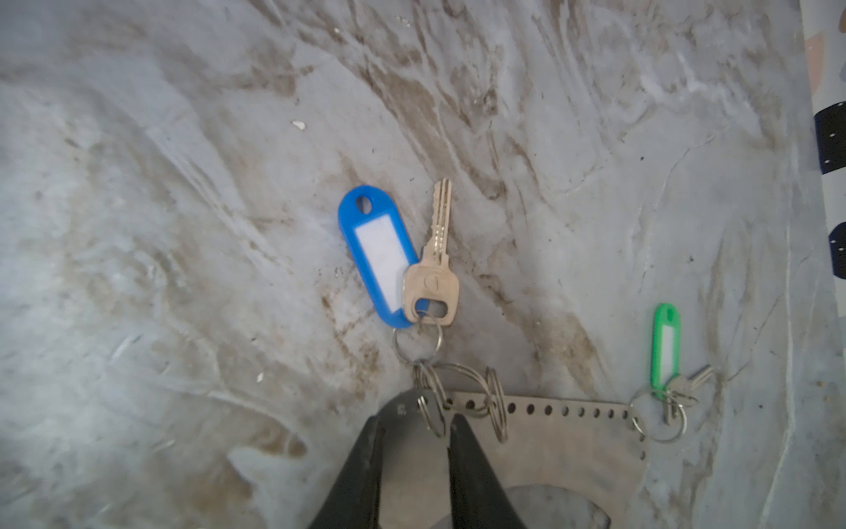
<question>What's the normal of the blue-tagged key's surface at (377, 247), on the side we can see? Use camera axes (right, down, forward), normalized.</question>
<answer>[0.44, -0.04, -0.90]</answer>
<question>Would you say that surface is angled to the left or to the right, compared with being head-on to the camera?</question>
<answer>Right.</answer>
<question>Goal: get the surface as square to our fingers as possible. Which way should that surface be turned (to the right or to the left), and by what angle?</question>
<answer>Turn it left by 27°.</answer>
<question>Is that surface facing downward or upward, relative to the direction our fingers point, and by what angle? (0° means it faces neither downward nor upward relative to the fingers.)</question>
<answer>Up by 30°.</answer>
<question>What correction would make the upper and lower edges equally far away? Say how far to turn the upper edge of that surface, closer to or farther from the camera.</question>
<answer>Turn it closer to the camera by 6°.</answer>
